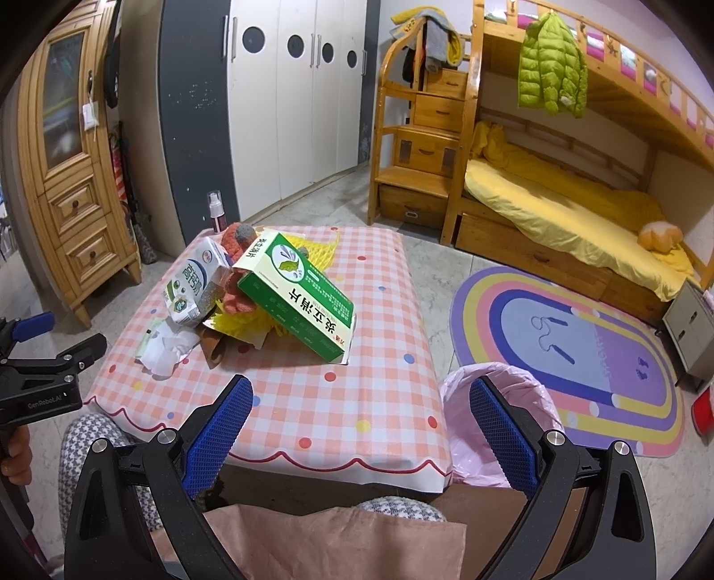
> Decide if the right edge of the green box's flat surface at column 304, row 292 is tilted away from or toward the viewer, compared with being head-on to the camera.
away from the viewer
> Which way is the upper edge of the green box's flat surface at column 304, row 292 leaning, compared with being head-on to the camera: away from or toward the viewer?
away from the viewer
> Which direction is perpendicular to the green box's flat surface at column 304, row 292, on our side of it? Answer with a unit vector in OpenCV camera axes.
(0.77, -0.45, -0.46)
